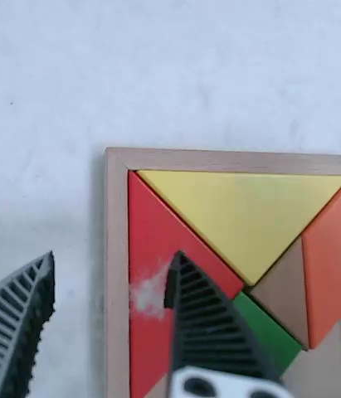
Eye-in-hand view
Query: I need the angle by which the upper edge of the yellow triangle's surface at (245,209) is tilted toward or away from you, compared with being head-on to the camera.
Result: Away from me by 9°
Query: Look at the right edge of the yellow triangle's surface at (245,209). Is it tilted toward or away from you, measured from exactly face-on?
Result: Away from me
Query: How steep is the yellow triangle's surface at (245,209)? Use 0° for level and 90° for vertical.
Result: 1°
